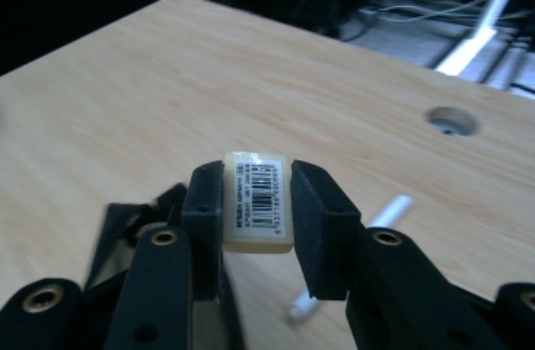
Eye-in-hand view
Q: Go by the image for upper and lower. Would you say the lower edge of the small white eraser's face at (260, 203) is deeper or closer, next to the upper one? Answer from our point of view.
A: closer
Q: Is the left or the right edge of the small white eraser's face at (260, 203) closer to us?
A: left
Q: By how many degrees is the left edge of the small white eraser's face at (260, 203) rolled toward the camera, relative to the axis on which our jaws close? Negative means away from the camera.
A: 2
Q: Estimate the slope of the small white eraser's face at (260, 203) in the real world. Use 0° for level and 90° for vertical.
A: 11 degrees
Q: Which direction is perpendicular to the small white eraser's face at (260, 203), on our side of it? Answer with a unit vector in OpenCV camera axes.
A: [0.15, -0.52, -0.84]
